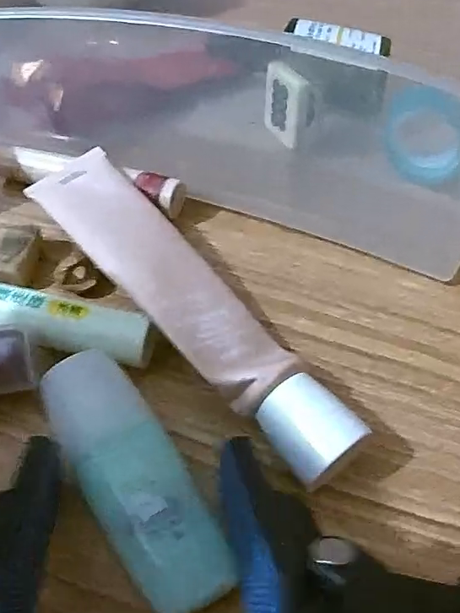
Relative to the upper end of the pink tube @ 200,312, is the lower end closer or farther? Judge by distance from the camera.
closer

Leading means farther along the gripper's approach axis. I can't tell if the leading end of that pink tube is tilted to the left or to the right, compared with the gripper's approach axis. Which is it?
to the left

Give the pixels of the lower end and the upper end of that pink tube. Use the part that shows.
340,467 and 54,161

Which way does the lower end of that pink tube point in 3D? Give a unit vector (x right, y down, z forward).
x=0.61, y=0.62, z=-0.50

